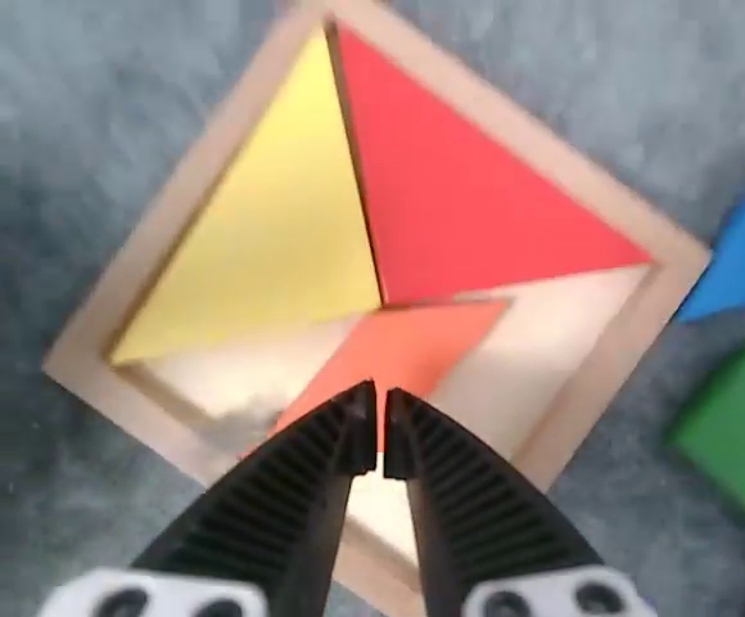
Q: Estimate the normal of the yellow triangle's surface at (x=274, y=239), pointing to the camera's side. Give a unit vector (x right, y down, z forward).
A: (-0.10, 0.03, -0.99)
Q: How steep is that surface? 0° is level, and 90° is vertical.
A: 2 degrees
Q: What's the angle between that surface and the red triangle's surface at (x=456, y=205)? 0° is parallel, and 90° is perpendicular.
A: 3 degrees
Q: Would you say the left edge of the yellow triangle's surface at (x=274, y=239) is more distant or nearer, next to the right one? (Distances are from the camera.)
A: More distant
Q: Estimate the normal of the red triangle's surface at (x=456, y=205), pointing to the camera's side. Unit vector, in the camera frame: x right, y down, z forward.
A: (-0.05, 0.02, -1.00)
